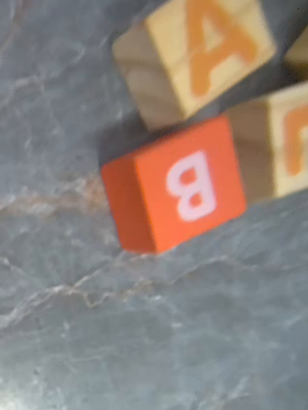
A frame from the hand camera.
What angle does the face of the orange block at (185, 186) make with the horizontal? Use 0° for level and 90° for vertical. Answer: 1°
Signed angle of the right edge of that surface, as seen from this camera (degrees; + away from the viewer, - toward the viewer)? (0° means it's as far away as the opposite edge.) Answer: 47
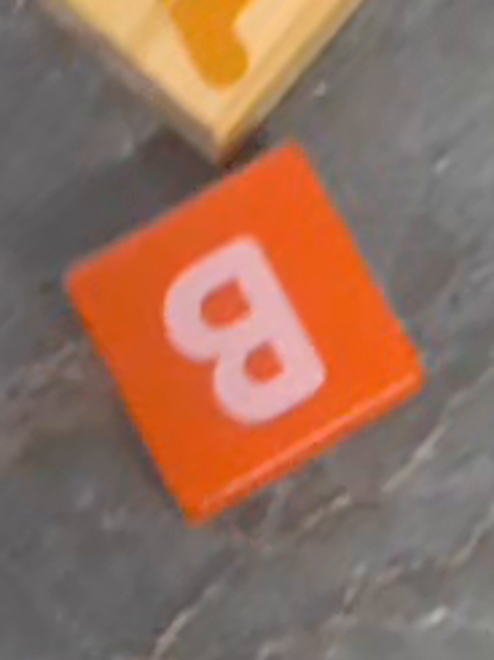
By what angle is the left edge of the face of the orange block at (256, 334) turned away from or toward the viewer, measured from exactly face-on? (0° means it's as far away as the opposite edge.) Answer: 3° toward the viewer
